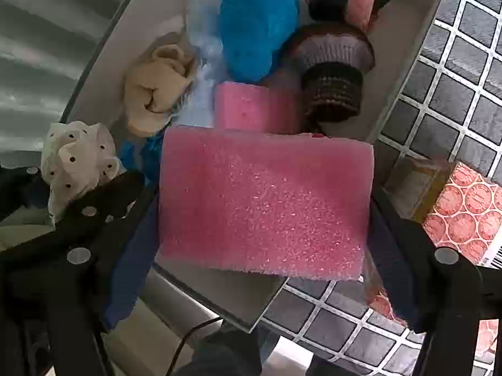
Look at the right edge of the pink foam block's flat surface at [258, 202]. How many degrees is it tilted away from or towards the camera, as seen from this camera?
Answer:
towards by 6°
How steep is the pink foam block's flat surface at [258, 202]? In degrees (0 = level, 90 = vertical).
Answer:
8°
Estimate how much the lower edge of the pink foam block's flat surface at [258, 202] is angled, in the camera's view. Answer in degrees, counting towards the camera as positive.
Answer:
-6
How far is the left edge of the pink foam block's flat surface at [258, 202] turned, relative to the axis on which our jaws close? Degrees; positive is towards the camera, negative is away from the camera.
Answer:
-6
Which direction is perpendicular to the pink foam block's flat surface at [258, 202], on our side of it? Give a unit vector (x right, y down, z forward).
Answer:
x=-0.13, y=0.06, z=-0.99
